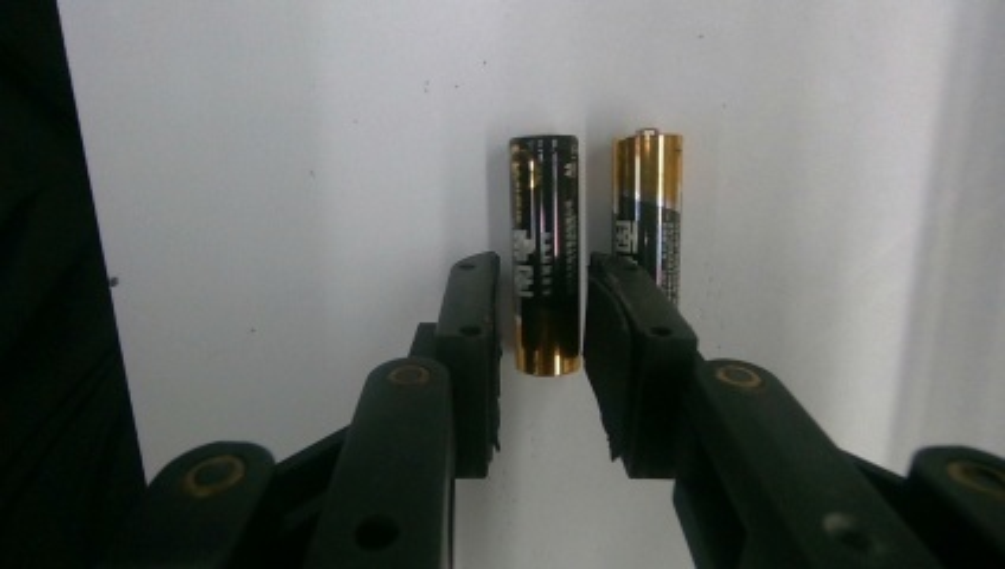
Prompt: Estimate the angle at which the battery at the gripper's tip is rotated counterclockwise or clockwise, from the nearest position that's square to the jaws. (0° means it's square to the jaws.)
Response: 3° counterclockwise

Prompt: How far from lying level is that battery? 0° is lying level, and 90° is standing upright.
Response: 1°

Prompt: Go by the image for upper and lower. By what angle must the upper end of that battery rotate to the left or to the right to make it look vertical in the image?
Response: Turn it 2° to the right

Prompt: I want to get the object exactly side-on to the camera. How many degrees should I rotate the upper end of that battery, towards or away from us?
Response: Turn it 8° away from us

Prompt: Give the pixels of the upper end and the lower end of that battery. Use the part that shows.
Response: (541, 137) and (550, 375)

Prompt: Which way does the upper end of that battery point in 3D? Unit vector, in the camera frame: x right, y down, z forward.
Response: [-0.05, -0.98, -0.18]

